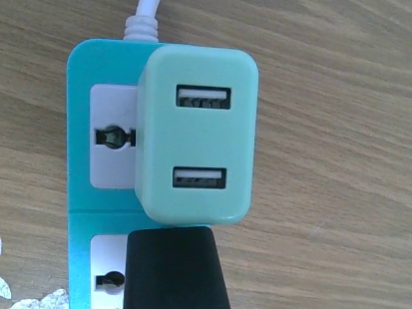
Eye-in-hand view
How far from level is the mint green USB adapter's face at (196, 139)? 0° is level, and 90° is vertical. 2°.
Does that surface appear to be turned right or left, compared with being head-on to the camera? Right.
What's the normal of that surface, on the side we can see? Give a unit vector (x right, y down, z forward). [0.18, 0.02, -0.98]
